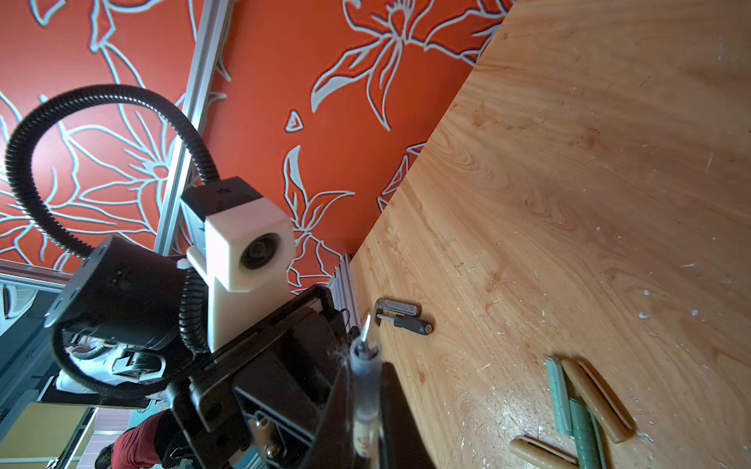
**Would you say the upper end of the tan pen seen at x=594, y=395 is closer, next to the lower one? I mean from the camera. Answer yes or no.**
No

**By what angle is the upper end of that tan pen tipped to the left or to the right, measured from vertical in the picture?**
35 degrees left

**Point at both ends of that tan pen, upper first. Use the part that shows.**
x=567, y=357 and x=625, y=440

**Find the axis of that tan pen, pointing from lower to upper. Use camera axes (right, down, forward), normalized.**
[-0.18, -0.64, 0.74]

